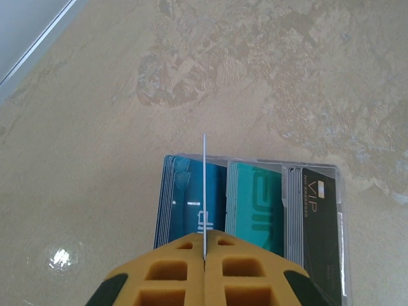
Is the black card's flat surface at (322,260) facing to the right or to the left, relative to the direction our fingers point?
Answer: to the right
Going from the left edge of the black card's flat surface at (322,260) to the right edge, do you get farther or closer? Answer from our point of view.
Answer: farther
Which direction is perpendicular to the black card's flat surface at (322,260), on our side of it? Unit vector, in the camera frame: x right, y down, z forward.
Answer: [0.41, -0.20, -0.89]
